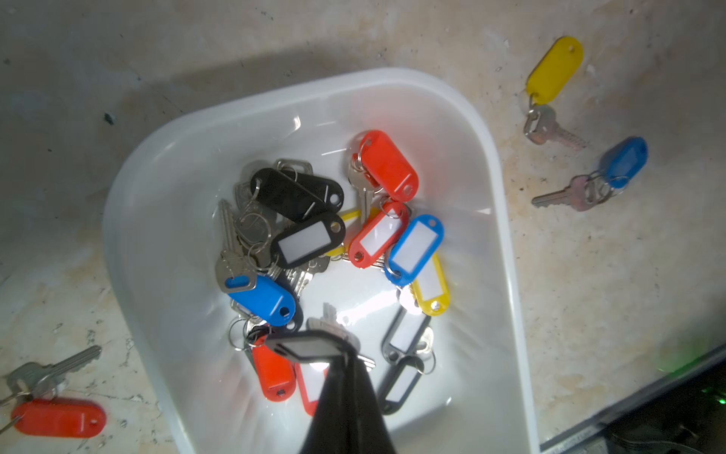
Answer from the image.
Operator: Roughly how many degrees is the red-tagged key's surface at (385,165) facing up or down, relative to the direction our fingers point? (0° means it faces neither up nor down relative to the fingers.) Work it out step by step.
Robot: Normal (right, down, forward): (0.09, 0.23, -0.97)
Fingers: (-0.03, -0.45, 0.89)
Result: Up by 13 degrees
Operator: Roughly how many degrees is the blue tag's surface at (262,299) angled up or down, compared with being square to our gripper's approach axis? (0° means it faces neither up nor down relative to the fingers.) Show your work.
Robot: Normal (right, down, forward): (0.14, 0.01, -0.99)
Fingers: (-0.03, -0.45, 0.89)
Result: Up by 26 degrees
